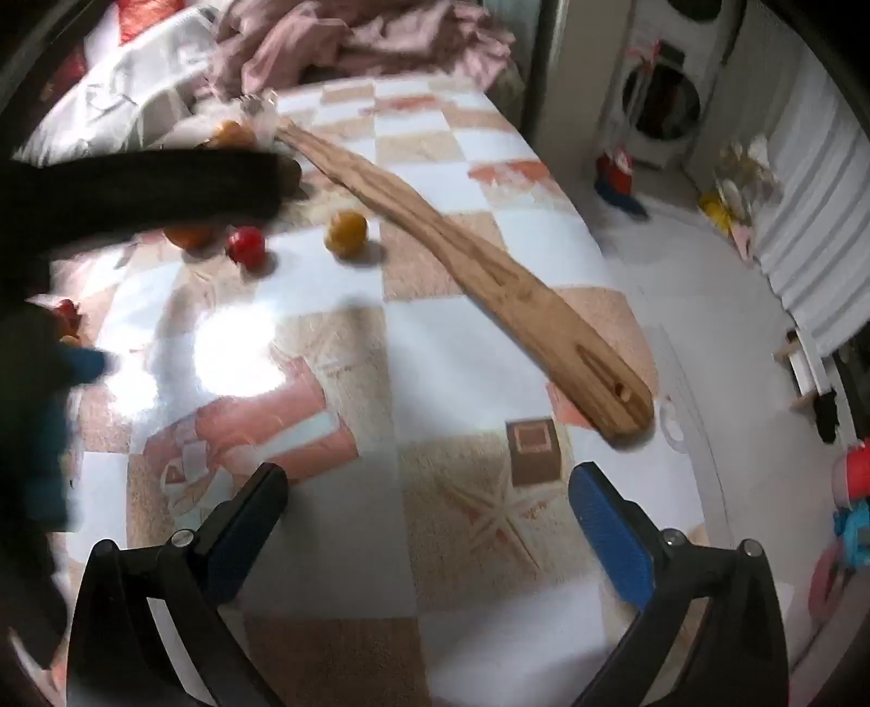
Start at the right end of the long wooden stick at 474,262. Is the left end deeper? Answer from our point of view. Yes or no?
Yes

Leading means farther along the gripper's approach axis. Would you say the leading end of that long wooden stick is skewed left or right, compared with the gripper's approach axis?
Left

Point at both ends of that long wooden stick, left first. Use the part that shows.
281,126 and 643,430

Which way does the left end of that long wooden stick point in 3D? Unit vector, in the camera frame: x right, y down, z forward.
[-0.62, -0.69, 0.38]

